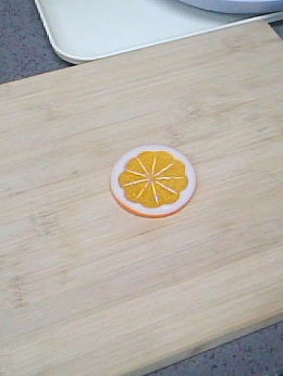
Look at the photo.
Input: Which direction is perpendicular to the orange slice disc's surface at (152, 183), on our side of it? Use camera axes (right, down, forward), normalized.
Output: (0.00, -0.59, -0.81)
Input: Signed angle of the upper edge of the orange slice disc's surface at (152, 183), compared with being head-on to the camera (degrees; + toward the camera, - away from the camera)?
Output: -36
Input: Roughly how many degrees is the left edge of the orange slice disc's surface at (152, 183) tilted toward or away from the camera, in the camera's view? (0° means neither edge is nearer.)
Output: toward by 1°
